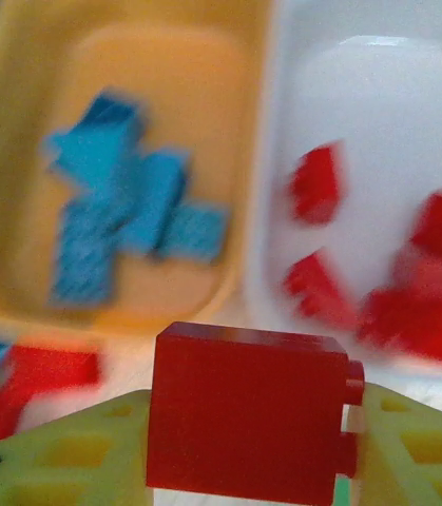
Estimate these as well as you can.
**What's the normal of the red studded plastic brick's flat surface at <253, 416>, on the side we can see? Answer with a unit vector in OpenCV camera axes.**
x=-0.06, y=-0.03, z=-1.00

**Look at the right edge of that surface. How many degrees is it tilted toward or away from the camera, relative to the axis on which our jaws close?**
0°

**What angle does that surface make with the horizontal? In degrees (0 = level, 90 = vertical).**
14°

